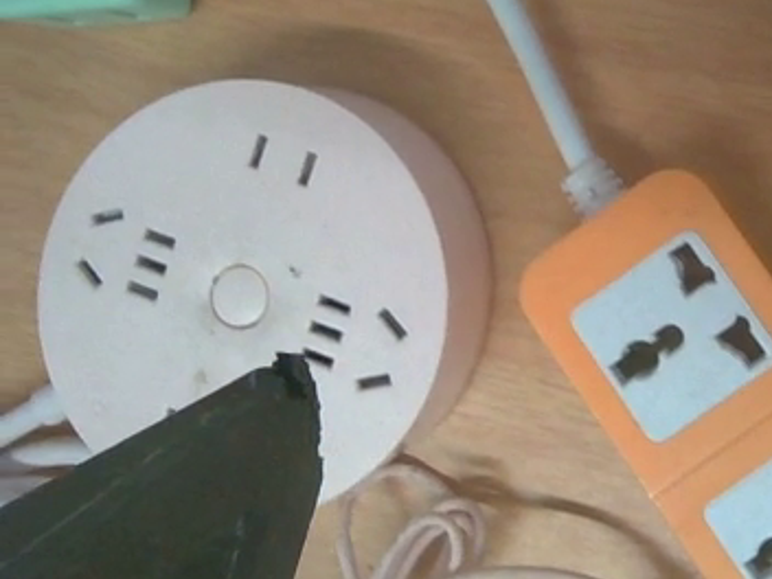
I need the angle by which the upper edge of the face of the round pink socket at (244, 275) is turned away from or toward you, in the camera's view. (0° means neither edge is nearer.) 7 degrees toward me
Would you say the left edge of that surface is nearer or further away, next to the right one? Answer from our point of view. Further away
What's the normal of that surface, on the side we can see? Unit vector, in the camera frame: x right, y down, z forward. [-0.42, 0.12, -0.90]
